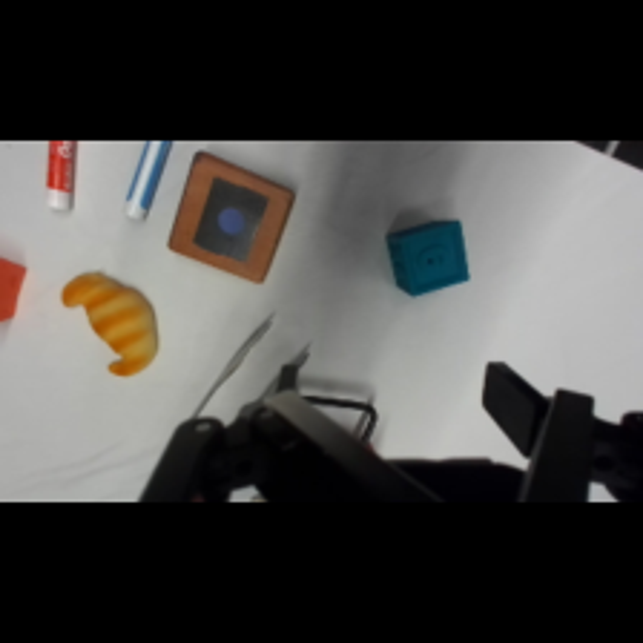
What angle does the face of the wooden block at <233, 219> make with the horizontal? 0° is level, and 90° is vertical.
1°
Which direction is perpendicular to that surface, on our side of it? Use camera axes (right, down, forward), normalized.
(0.07, 0.27, -0.96)
